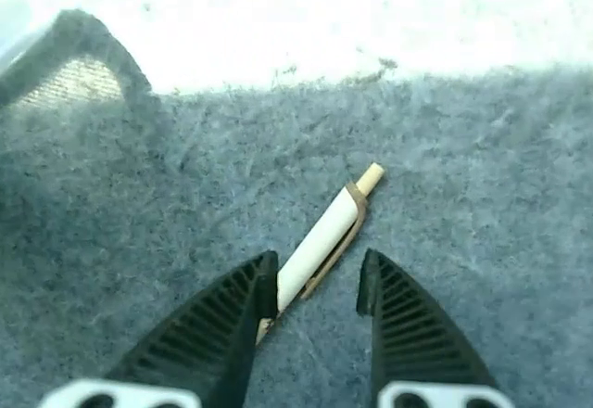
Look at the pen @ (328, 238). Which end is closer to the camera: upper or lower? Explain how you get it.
Ends: lower (275, 313); upper (380, 165)
Axis, upper to lower (right, down, forward): x=-0.52, y=0.79, z=0.31
Result: the upper end
